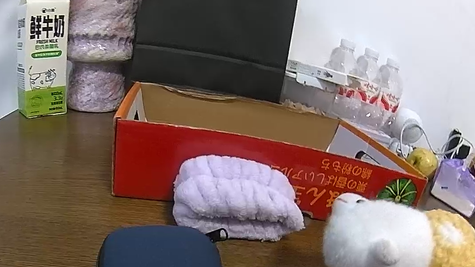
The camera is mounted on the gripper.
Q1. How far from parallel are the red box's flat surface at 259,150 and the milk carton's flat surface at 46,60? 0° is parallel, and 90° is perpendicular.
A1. 35°

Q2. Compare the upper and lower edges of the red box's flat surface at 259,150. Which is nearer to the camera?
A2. upper

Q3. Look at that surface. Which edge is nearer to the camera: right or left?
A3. left

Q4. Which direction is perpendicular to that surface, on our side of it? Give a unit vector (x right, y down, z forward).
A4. (0.18, 0.33, -0.92)

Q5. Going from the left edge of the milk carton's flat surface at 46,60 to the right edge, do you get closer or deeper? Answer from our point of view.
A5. deeper

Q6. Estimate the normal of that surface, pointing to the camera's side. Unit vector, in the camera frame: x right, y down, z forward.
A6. (0.71, 0.30, -0.64)

